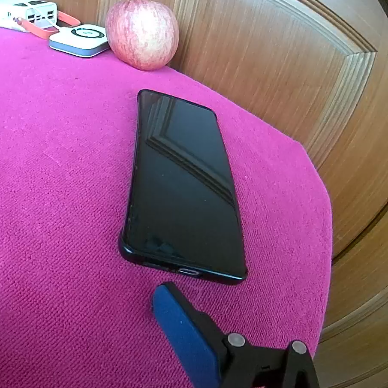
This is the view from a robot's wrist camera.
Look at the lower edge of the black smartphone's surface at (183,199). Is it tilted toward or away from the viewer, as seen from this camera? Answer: toward
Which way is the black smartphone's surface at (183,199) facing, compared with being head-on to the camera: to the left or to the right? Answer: right
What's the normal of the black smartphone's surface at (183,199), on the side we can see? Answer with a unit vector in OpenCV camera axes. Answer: [0.42, -0.61, -0.67]
